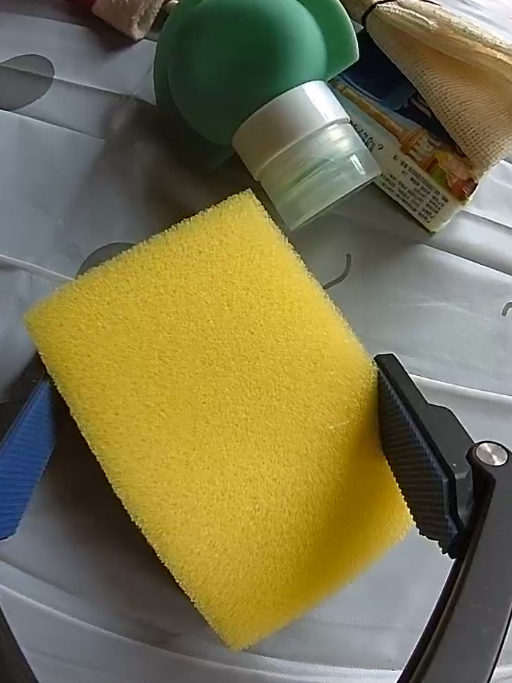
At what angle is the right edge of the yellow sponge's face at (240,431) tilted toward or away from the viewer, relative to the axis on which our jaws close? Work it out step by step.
Normal (right, down, forward): x=0.17, y=-0.18, z=-0.97
Line between the fingertips: x=1.00, y=-0.01, z=0.09
Result: 5° away from the viewer.
